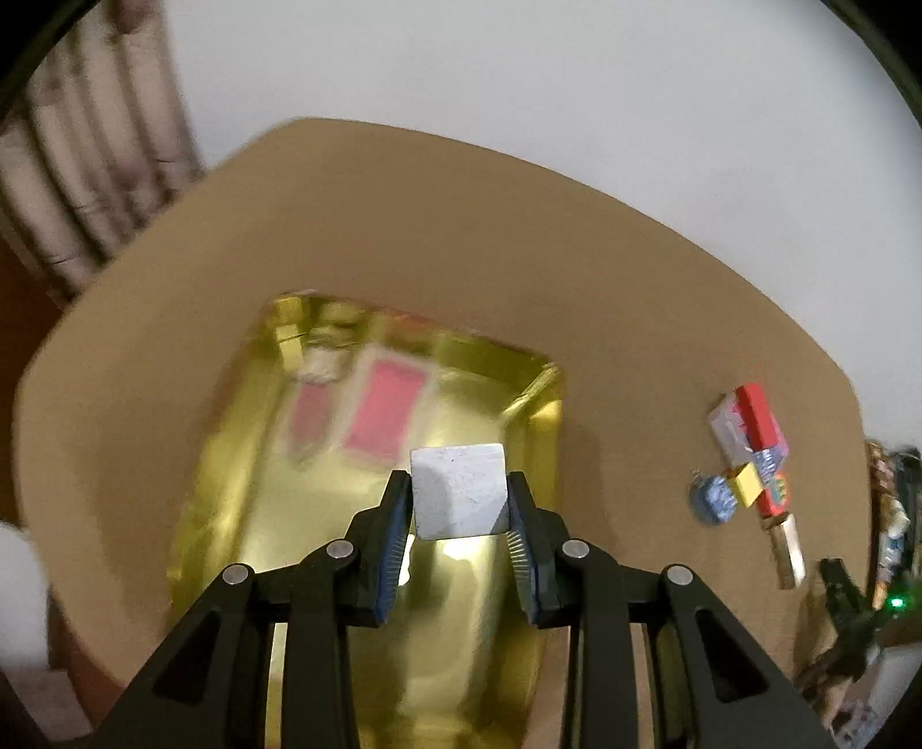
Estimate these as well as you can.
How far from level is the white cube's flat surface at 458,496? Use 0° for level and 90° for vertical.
17°
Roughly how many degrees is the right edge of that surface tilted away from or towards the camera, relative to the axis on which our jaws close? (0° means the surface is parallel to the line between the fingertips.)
Away from the camera by 2°
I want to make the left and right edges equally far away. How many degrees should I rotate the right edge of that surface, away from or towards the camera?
Turn it towards the camera by 2°
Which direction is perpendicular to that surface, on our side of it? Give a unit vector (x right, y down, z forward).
(0.04, -0.21, -0.98)
